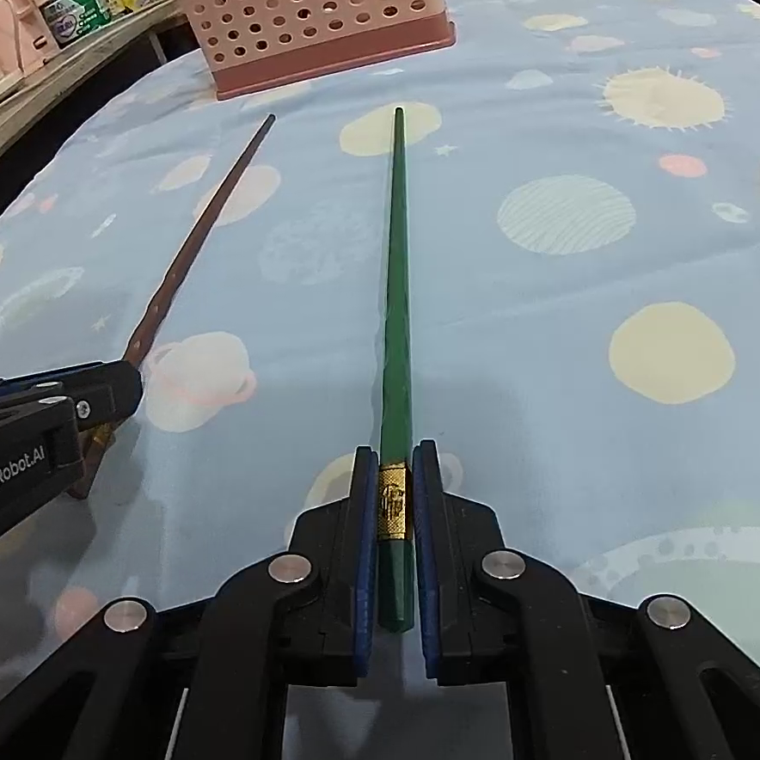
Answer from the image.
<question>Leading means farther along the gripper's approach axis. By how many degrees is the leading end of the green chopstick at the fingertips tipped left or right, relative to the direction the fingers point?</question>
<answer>0°.</answer>
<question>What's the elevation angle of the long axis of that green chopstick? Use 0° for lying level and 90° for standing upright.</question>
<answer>2°.</answer>
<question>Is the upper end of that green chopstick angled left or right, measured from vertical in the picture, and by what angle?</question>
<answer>0°.</answer>
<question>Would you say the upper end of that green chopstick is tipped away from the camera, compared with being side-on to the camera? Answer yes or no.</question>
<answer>Yes.</answer>
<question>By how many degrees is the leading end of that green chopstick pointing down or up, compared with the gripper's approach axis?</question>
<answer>Up by 31°.</answer>
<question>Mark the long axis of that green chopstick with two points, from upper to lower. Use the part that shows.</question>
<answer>(398, 107) and (395, 633)</answer>
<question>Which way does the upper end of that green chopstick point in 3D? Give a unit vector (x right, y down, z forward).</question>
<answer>(0.03, -0.78, 0.63)</answer>
